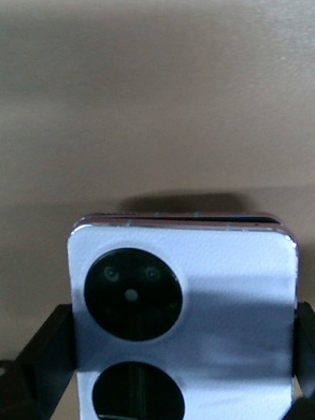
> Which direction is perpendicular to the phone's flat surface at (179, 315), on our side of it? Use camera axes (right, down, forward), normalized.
(-0.18, 0.27, -0.95)
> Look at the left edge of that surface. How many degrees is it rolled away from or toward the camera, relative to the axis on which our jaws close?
3° away
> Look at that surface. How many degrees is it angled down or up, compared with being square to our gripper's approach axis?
3° down
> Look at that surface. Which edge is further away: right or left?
Left
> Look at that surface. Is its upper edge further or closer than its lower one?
Closer
